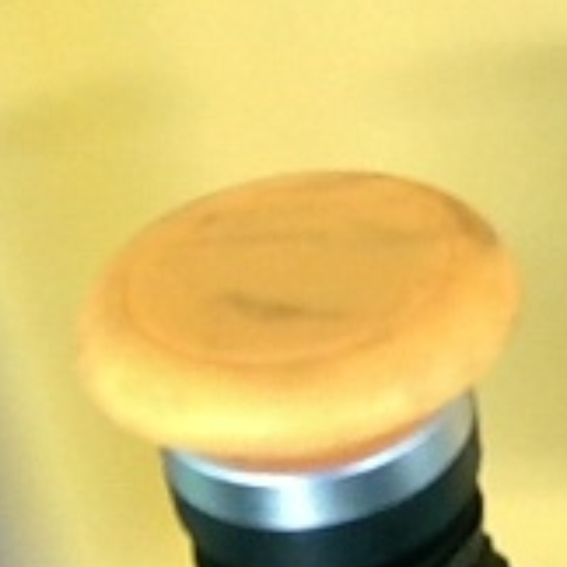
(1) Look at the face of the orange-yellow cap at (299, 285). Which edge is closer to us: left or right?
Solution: right
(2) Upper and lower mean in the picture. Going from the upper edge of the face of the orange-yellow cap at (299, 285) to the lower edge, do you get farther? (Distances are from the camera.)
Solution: no
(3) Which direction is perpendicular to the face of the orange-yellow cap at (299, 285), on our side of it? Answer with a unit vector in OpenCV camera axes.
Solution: (-0.16, -0.78, -0.60)
